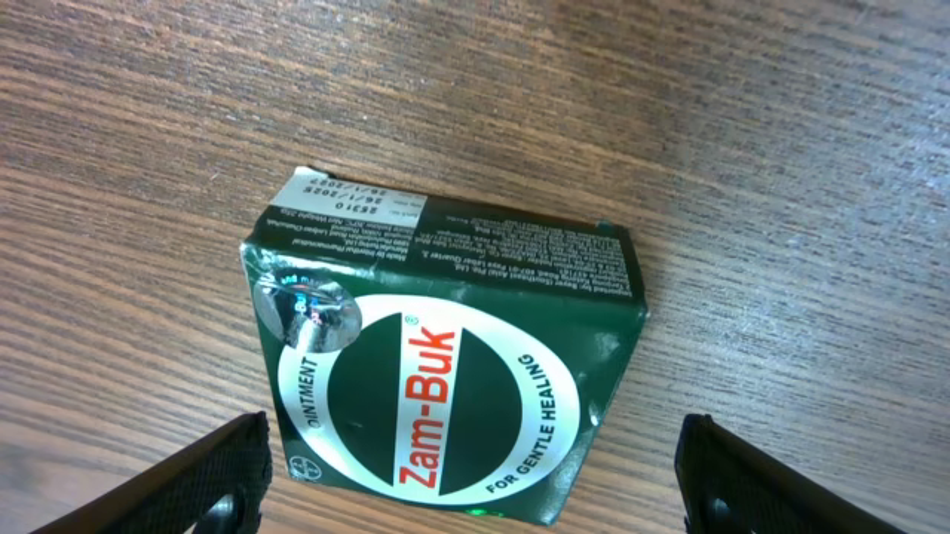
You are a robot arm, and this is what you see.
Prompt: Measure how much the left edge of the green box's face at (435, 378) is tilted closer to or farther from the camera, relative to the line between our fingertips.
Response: Farther by 4°.

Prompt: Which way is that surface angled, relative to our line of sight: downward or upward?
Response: Down.

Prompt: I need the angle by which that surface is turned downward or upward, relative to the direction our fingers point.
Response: Down by 3°.

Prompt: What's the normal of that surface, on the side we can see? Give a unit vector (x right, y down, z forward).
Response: x=-0.07, y=0.48, z=-0.88

